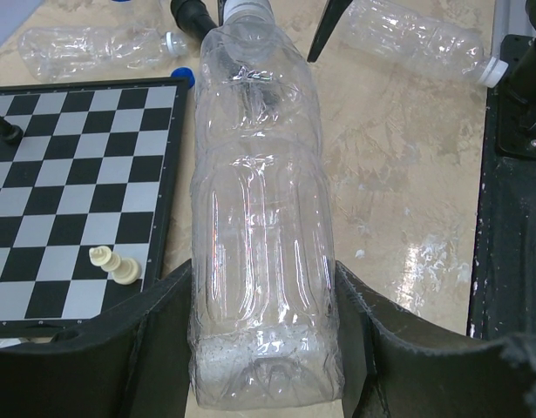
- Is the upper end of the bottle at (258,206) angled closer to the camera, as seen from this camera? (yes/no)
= No.
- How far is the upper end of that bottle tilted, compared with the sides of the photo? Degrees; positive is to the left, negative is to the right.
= 1
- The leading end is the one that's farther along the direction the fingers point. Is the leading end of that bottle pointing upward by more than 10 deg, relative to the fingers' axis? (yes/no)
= Yes.
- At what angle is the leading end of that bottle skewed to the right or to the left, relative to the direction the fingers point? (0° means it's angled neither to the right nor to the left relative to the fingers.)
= To the left by 2 deg.
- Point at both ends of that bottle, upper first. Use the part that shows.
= (256,0) and (261,408)
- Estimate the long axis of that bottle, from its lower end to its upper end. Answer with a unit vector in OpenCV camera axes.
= [-0.02, -0.92, 0.39]
